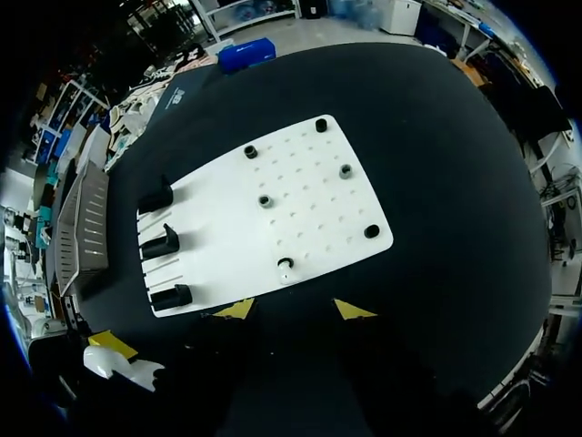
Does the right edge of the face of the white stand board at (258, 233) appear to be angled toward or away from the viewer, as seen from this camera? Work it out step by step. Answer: Normal (right, down, forward): (-0.17, -0.19, -0.97)
Result: Toward.
